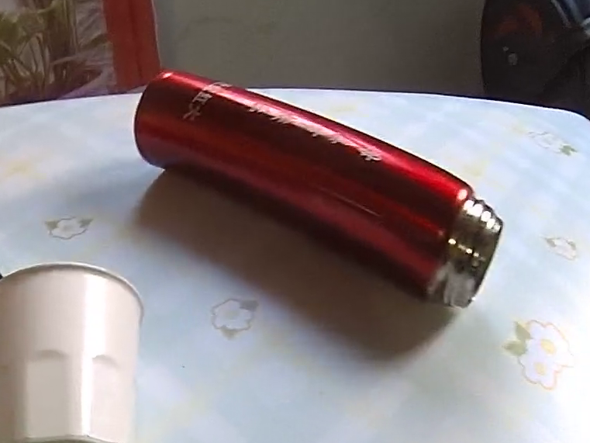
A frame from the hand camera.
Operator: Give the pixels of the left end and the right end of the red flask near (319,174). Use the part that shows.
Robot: (139,101) and (487,269)
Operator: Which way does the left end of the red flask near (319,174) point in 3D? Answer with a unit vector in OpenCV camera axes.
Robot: (-0.83, -0.41, 0.38)
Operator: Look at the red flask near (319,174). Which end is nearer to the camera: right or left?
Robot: The right end.
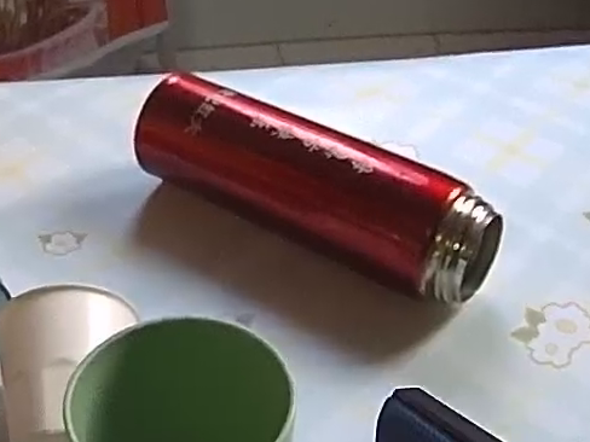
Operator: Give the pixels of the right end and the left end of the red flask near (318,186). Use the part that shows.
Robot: (491,263) and (142,110)
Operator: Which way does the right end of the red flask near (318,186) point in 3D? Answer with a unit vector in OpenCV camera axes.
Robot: (0.81, 0.38, -0.44)
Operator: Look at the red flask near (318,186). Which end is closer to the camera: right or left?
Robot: The right end.
